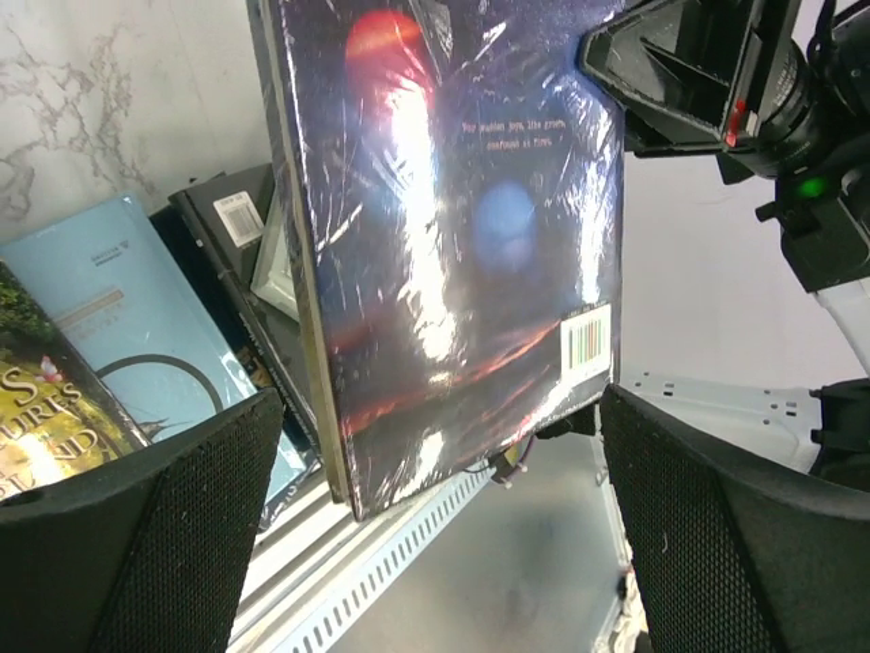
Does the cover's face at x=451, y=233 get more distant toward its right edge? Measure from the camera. yes
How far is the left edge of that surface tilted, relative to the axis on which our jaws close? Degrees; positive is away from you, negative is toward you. -38
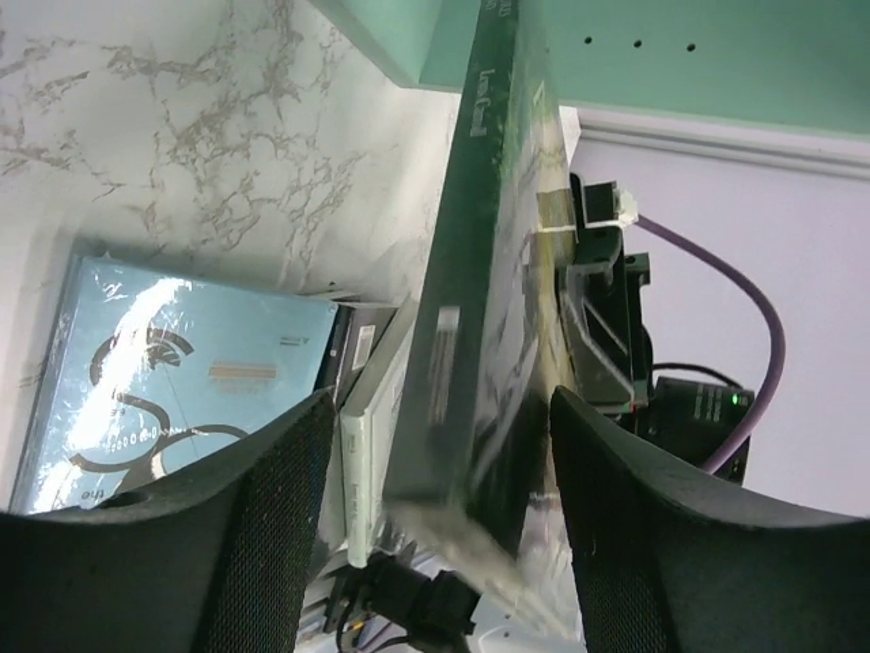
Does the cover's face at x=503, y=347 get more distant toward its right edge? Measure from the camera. yes
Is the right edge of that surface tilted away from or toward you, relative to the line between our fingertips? away
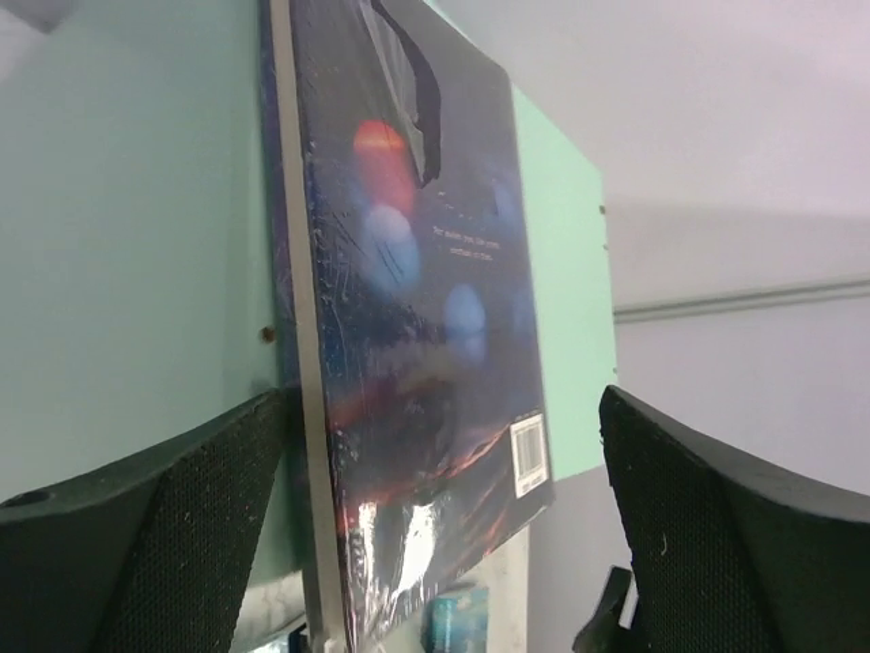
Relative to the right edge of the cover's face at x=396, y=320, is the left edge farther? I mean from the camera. no
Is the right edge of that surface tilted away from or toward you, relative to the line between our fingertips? away
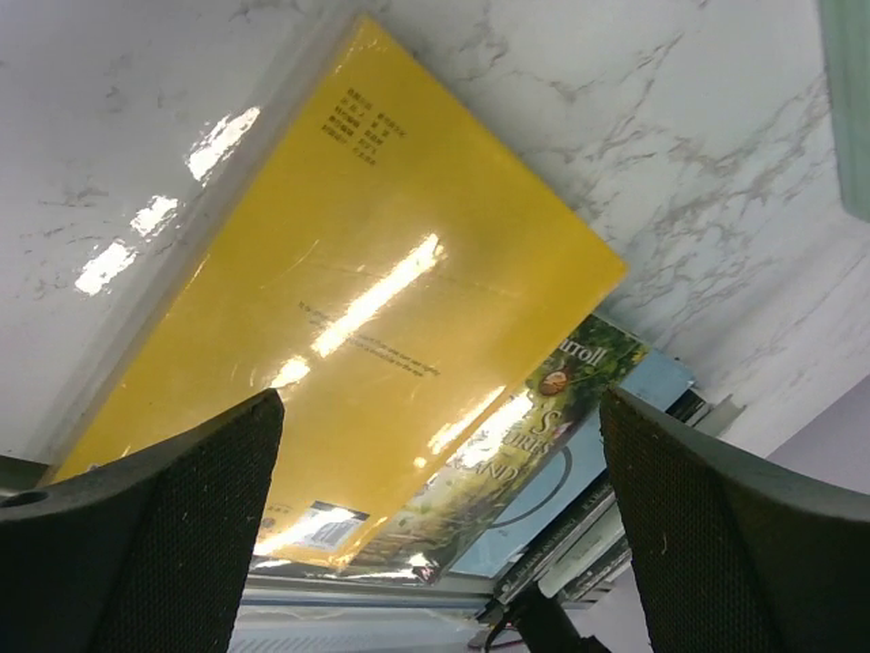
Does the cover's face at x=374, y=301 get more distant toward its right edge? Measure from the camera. yes
